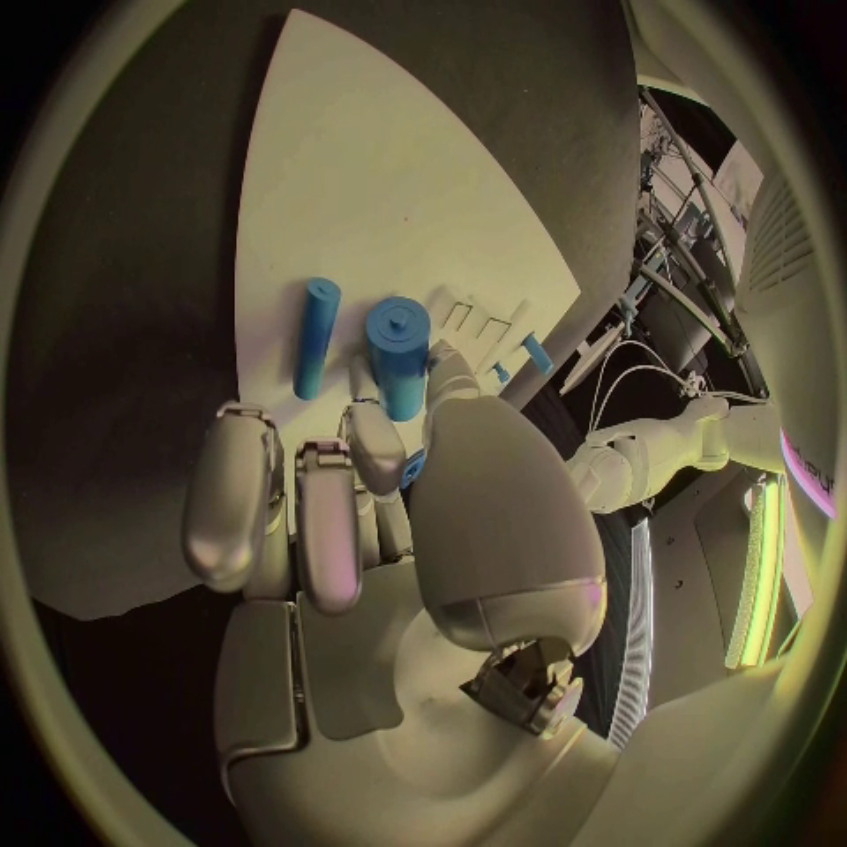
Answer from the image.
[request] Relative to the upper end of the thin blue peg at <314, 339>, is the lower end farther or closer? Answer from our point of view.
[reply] Farther.
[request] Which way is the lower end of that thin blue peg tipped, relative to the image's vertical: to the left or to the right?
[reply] Left.
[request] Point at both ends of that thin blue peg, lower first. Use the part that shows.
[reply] <303, 399> and <327, 279>
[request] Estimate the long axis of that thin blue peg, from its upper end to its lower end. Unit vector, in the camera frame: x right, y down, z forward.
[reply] [-0.48, 0.58, 0.65]
